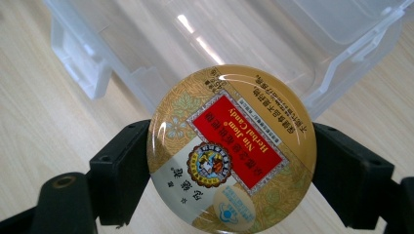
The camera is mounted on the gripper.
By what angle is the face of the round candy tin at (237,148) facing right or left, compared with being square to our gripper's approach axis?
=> Left by 2 degrees
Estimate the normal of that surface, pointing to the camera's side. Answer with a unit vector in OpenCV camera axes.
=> [-0.03, -0.04, -1.00]
